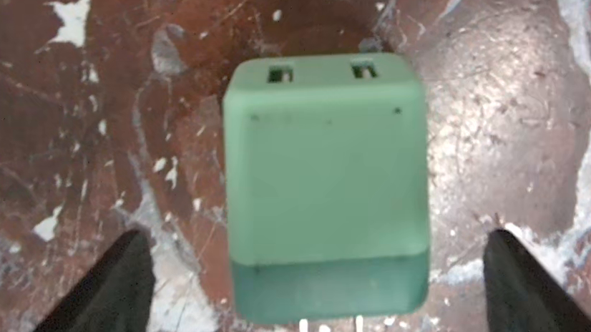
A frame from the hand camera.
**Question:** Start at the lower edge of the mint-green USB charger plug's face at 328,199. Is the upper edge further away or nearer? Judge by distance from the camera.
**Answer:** Nearer

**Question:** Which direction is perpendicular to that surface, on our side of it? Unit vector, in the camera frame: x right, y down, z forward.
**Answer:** (0.00, 0.44, -0.90)

